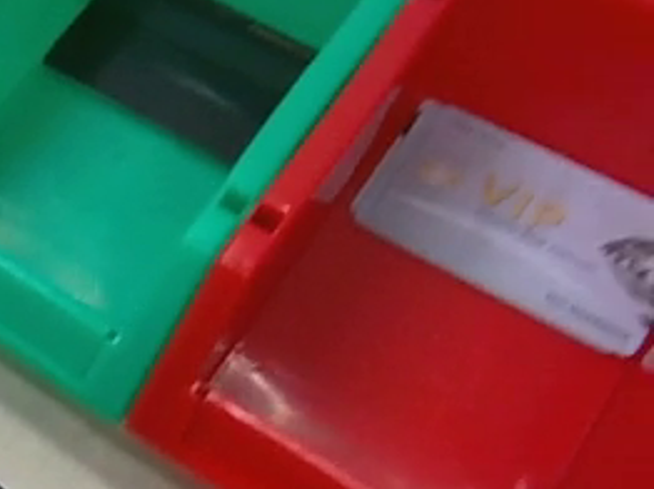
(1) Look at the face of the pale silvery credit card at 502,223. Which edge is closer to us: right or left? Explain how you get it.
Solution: Normal (right, down, forward): [0.20, -0.42, -0.89]
Result: Left
